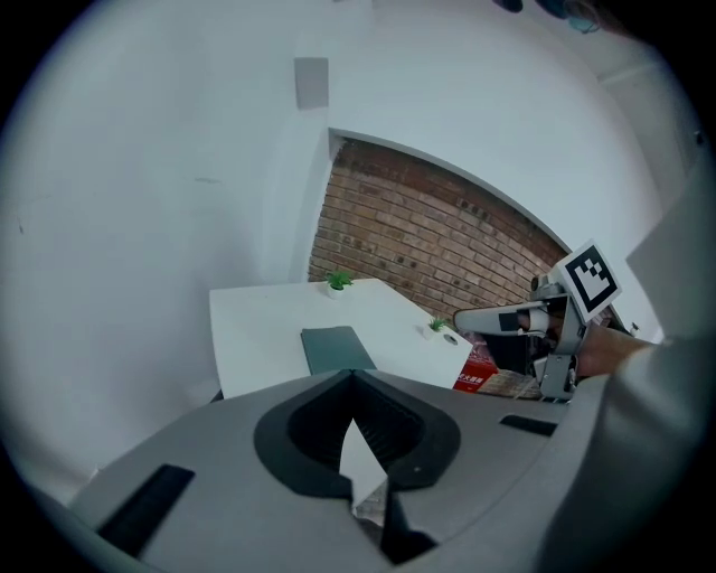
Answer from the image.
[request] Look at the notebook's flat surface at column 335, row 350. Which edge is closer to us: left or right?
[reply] Left.
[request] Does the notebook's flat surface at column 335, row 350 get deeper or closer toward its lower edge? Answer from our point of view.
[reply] Closer.
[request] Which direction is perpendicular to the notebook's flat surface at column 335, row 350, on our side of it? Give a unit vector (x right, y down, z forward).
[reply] x=0.31, y=-0.86, z=-0.41
